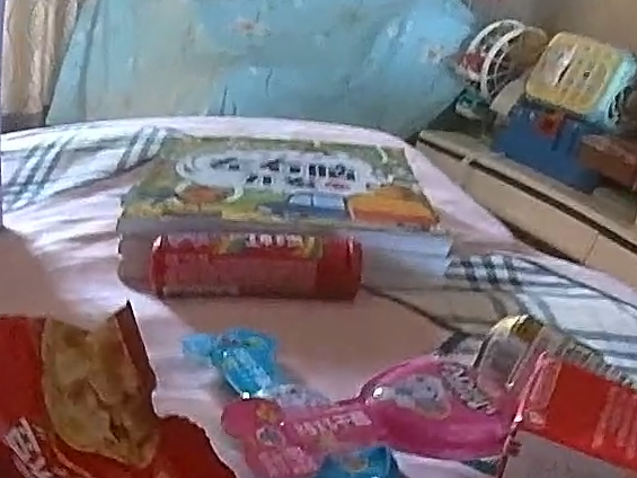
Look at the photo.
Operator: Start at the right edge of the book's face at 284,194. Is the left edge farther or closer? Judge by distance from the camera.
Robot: closer
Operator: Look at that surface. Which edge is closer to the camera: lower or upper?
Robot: the lower edge
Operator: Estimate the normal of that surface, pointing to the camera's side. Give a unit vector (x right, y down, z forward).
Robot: [0.14, -0.92, -0.37]
